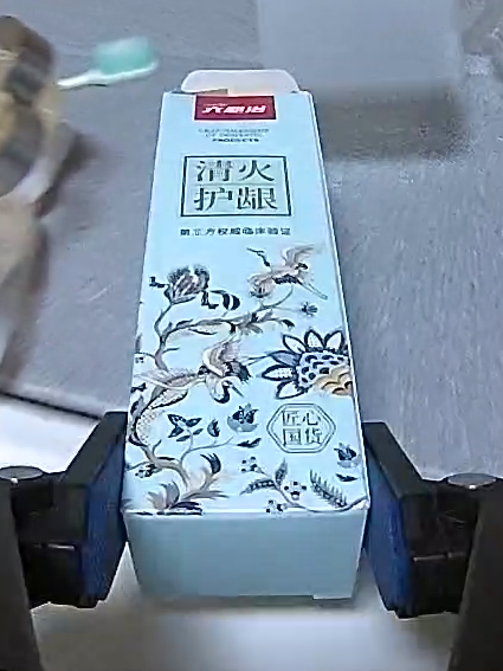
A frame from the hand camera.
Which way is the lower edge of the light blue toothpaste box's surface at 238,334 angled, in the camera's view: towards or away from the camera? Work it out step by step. Normal (right, down, forward): x=-0.03, y=-0.69, z=-0.72
Result: towards
